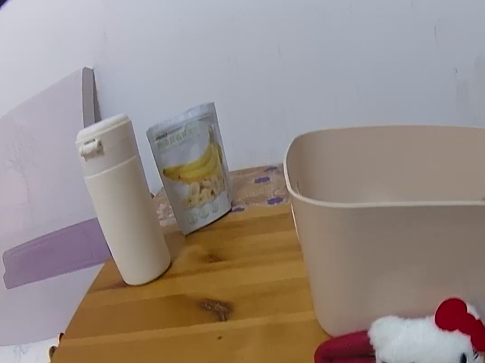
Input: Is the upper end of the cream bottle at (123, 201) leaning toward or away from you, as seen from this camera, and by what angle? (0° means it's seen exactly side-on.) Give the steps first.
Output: Ends: upper (105, 118); lower (150, 282)
Axis, lower to upper (right, down, forward): x=-0.14, y=-0.93, z=-0.33
Result: toward by 18 degrees
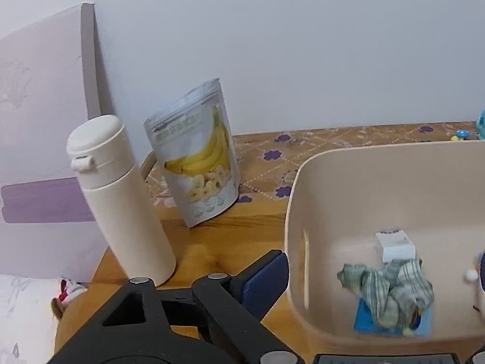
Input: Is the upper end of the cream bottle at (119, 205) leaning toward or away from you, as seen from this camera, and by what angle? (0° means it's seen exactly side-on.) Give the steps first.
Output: Ends: upper (89, 120); lower (159, 285)
Axis, lower to upper (right, down, forward): x=-0.17, y=-0.82, z=-0.55
Result: toward by 32 degrees
